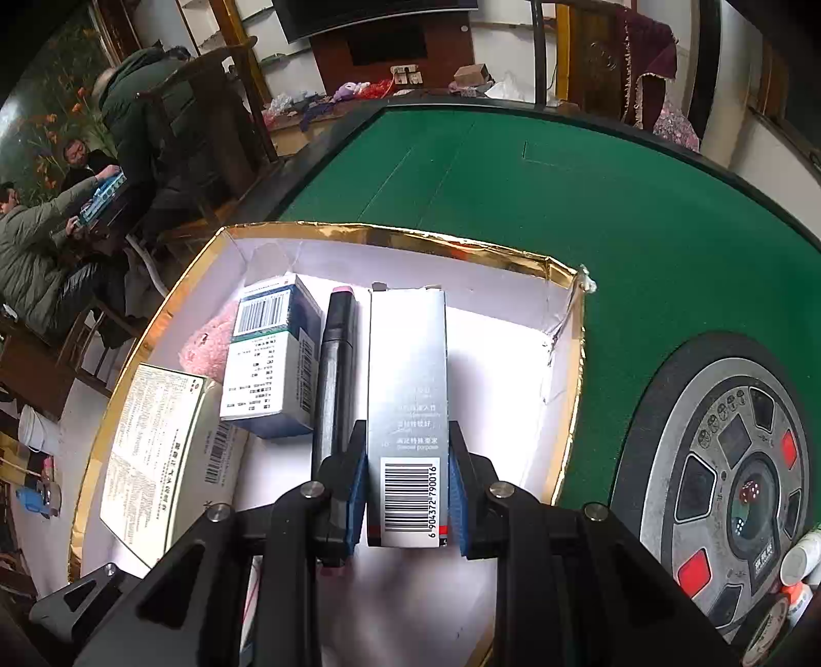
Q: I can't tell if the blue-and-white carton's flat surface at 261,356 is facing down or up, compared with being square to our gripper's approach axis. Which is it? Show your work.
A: Normal (right, down, forward): x=-0.15, y=-0.51, z=-0.85
Fingers: x=-0.01, y=-0.21, z=0.98
Result: up
